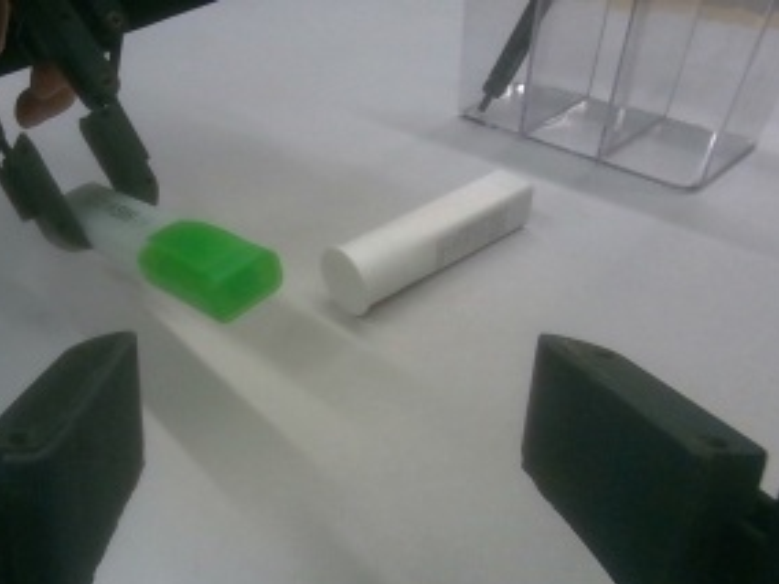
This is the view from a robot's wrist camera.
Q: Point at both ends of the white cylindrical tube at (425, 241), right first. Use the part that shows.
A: (533, 189) and (327, 288)
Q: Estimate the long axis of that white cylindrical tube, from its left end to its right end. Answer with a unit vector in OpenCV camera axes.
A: [0.74, -0.38, 0.55]
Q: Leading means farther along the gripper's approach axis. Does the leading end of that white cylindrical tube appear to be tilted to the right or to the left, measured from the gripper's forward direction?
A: right
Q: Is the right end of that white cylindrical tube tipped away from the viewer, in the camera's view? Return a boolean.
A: true
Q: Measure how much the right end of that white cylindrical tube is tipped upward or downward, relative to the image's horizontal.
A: up by 26 degrees
